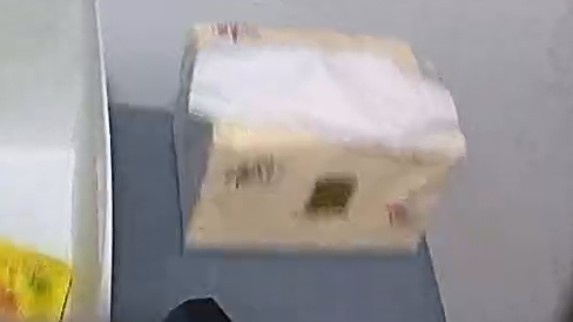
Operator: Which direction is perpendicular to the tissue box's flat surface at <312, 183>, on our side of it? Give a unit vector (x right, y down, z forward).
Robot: x=0.18, y=0.69, z=-0.70
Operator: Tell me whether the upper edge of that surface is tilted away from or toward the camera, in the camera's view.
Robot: Toward.
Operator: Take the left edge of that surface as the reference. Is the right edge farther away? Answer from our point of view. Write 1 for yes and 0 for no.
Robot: 1
